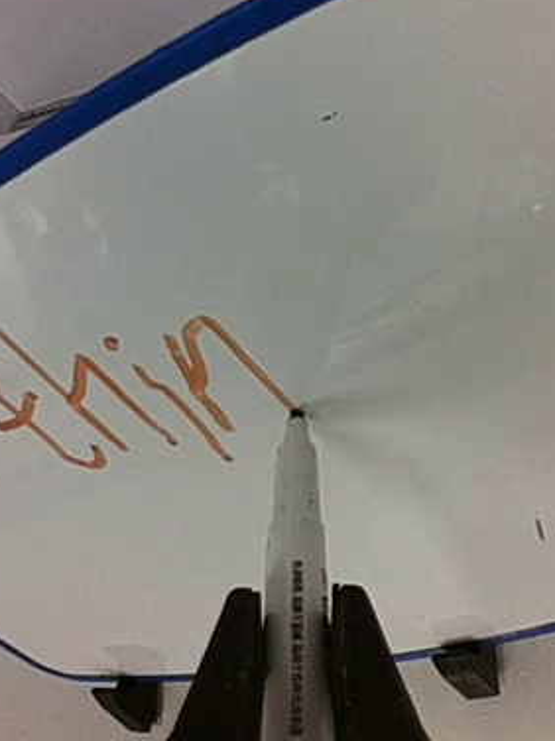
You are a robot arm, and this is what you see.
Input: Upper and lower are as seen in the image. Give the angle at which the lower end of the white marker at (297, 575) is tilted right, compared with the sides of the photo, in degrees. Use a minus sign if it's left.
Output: -1
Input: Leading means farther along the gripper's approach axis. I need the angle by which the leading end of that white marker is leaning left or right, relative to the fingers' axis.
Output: 0°
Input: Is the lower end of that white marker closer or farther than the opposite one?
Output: Closer
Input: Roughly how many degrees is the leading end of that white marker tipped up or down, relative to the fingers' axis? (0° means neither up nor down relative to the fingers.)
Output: 14° down
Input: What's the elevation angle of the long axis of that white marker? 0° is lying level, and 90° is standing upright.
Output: 34°
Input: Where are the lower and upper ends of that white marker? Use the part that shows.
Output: (294, 740) and (299, 411)
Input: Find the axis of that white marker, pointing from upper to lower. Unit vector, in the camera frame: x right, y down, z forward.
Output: [-0.04, 0.35, -0.94]
